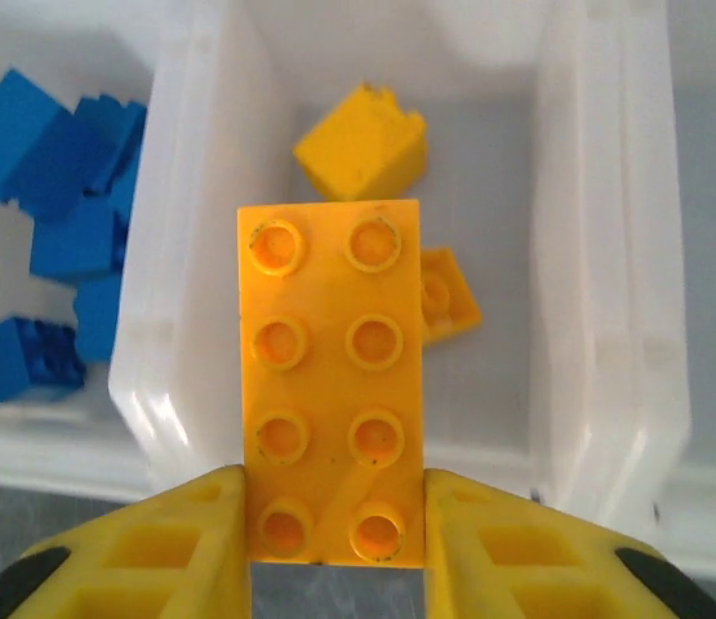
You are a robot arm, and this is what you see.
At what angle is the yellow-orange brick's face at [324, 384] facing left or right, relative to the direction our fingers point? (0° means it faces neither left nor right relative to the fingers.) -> 5 degrees left.
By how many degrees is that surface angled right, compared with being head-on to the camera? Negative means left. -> -6
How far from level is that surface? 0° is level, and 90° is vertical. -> 11 degrees.
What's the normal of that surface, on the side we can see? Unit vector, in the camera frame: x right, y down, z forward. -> (-0.04, -0.02, -1.00)
